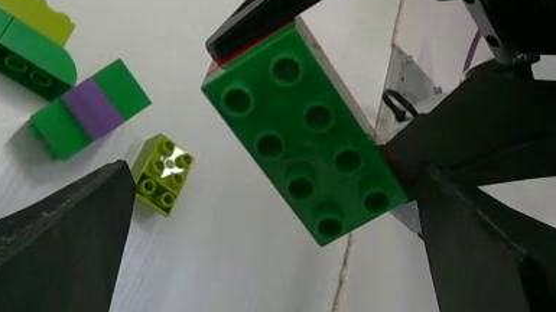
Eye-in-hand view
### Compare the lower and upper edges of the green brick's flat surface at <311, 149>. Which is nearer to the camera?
The upper edge

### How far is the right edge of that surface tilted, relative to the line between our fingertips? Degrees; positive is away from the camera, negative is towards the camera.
2

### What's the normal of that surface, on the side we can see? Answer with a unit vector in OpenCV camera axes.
(0.01, 0.45, -0.89)

